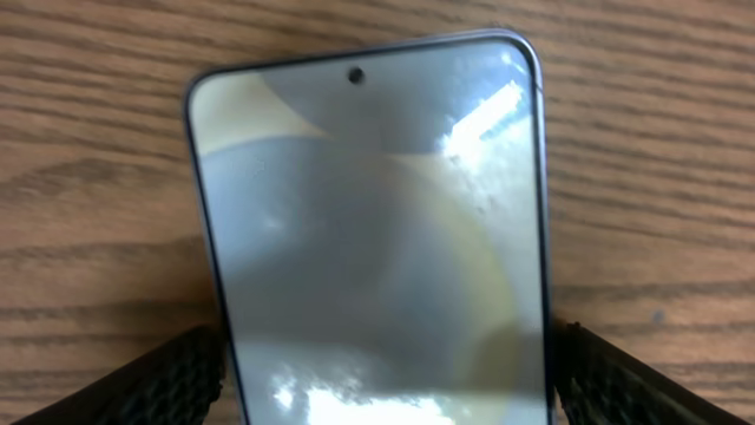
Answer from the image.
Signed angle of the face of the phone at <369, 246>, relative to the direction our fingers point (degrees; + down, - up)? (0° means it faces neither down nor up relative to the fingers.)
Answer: -18
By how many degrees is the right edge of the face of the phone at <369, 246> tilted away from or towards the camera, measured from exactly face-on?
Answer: Towards by 1°.
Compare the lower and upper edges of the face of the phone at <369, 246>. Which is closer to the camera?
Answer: Upper.
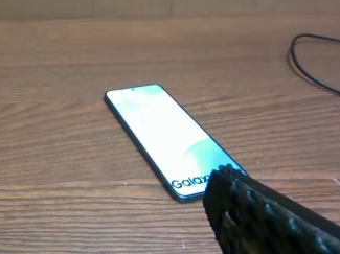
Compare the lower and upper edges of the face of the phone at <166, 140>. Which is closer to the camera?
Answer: Lower.
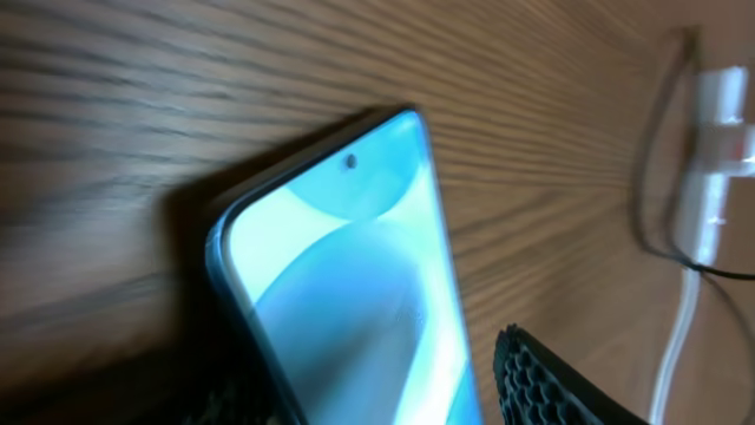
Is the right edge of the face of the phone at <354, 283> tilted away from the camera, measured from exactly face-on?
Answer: Yes.
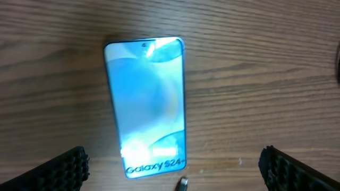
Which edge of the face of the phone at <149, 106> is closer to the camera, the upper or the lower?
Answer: Upper.
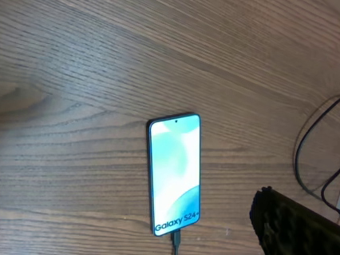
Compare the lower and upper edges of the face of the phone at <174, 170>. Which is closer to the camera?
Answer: Upper.
